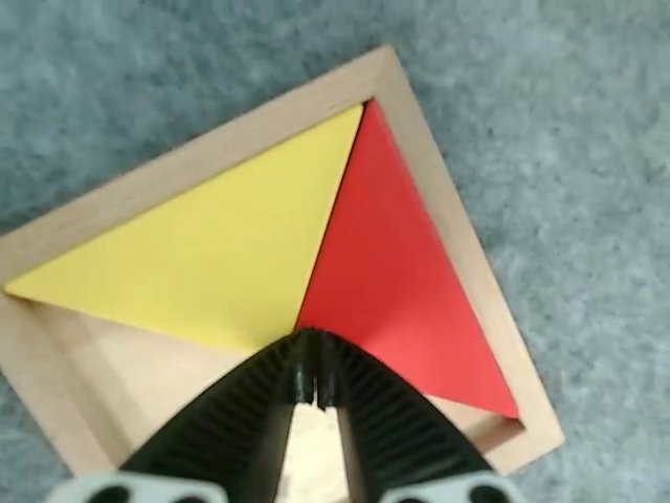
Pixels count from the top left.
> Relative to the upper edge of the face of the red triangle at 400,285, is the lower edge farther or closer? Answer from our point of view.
farther
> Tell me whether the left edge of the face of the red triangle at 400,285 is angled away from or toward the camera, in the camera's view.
toward
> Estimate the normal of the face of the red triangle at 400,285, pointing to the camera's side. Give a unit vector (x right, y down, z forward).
[0.11, 0.11, -0.99]
